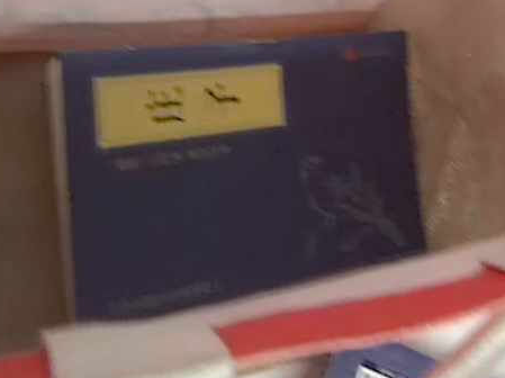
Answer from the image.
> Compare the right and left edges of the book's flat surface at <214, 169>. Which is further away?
right
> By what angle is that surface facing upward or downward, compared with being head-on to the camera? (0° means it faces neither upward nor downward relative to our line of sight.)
5° up
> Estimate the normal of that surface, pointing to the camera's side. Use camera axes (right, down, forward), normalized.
(0.34, -0.07, -0.94)
